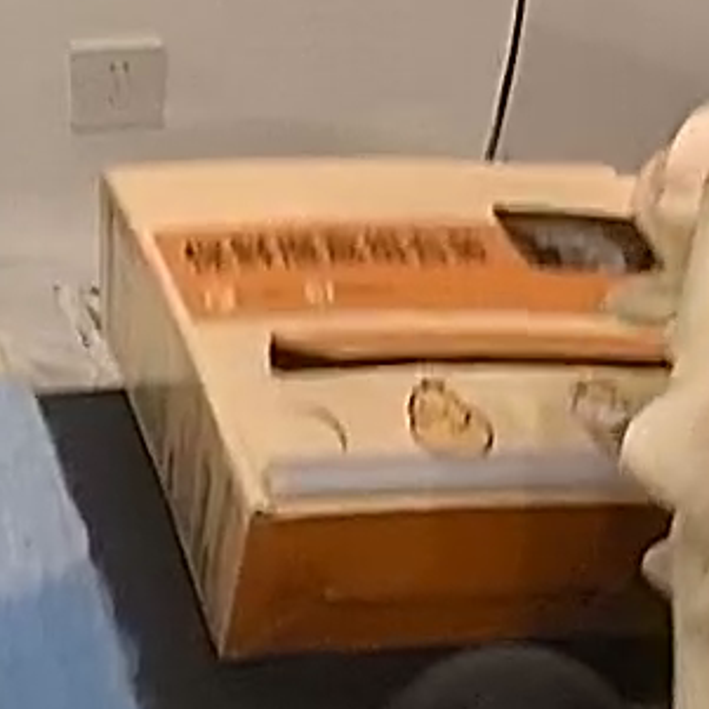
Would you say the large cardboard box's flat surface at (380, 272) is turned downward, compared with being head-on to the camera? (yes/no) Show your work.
Normal (right, down, forward): [0.20, -0.71, -0.67]
Result: No.
